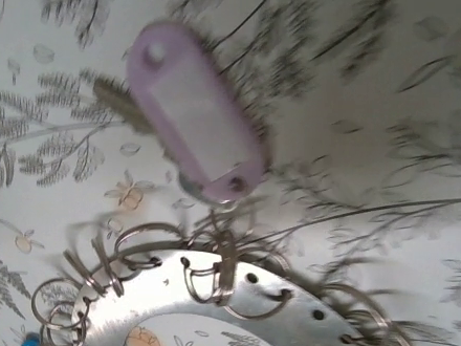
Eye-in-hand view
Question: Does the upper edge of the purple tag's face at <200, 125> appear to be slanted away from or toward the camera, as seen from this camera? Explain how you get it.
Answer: Normal (right, down, forward): x=-0.39, y=0.31, z=-0.87
Result: Toward.

